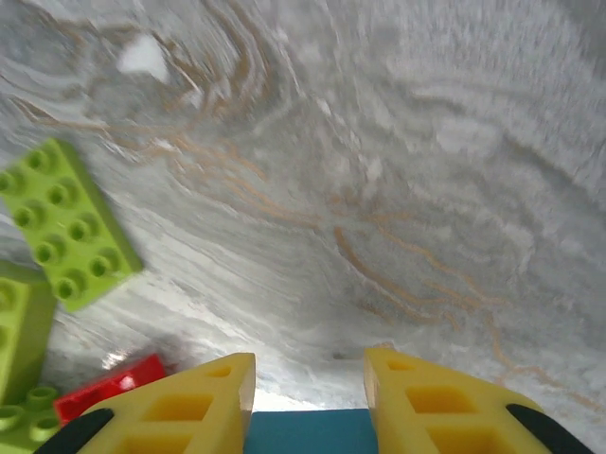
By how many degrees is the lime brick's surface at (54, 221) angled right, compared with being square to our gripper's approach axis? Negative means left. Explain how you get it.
Normal (right, down, forward): x=-0.07, y=-0.01, z=-1.00
Fingers: x=0.00, y=-0.42, z=0.91
Result: -4
